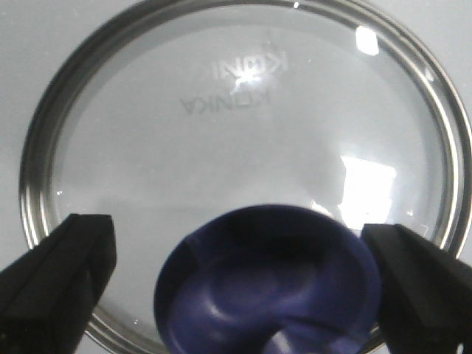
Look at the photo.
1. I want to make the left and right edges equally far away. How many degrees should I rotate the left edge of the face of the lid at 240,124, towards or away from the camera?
turn it 2 degrees away from the camera
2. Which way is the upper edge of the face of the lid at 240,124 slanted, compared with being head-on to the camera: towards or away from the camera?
towards
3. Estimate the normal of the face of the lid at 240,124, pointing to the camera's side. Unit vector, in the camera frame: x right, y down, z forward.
[0.03, 0.35, -0.93]
